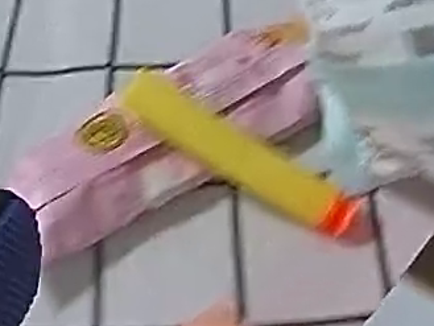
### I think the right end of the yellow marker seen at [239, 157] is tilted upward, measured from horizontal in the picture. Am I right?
no

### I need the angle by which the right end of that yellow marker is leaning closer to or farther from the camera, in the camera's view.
0 degrees

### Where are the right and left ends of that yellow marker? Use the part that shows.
[353, 226] and [127, 85]

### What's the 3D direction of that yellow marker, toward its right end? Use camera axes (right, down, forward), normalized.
(0.85, 0.53, -0.02)

